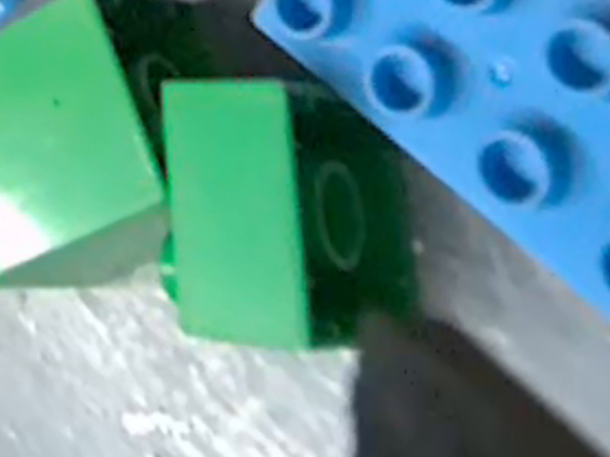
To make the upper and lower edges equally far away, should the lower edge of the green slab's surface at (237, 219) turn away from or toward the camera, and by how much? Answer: Turn it 2° toward the camera.
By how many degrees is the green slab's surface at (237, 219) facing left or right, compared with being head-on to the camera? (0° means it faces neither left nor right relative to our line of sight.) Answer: 28° left.
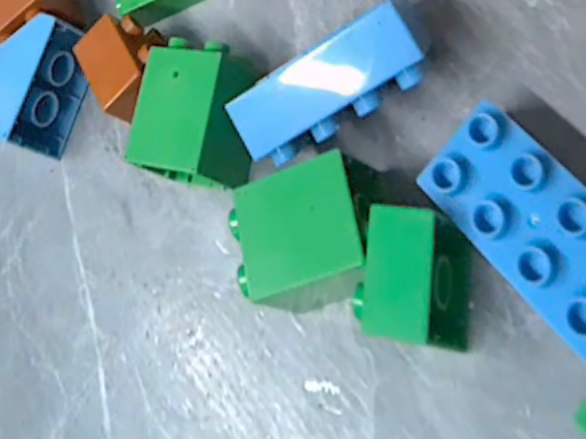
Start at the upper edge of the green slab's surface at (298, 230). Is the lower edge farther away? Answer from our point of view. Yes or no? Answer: No.
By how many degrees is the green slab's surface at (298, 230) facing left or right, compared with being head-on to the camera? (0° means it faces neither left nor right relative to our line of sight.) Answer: 28° left.
